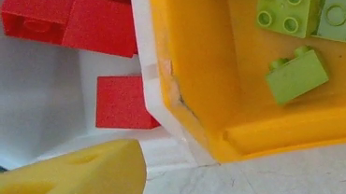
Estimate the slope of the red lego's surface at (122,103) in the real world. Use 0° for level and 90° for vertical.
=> 1°.
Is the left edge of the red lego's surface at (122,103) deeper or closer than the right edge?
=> Deeper.
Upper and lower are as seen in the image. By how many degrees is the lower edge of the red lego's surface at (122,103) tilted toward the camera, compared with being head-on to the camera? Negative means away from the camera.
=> -8
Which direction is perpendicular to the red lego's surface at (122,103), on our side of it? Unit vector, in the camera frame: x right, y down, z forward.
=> [-0.49, 0.11, -0.86]
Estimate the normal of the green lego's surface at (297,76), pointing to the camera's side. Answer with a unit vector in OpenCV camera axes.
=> [-0.46, 0.09, -0.88]
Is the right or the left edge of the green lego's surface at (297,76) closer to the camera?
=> Right.
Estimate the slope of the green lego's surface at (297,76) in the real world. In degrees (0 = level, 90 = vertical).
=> 2°.
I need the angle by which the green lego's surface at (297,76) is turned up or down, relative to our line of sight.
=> Down by 3°.
